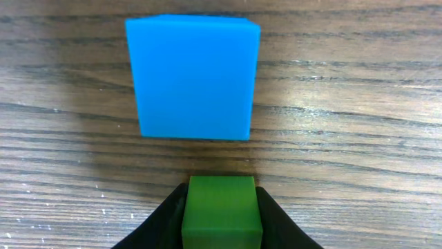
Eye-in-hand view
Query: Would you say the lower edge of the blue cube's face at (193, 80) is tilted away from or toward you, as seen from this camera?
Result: Away.
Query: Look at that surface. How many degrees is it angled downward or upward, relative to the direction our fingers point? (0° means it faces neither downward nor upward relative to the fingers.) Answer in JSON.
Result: {"direction": "up", "degrees": 1}
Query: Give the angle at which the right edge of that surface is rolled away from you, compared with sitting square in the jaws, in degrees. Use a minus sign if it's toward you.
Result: 0
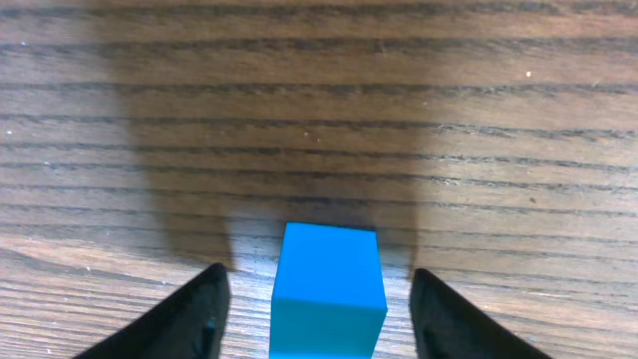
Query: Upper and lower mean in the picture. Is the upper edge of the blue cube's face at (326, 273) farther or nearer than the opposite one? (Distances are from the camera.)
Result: Farther.
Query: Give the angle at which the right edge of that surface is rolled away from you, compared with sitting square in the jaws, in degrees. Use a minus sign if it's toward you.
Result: 6
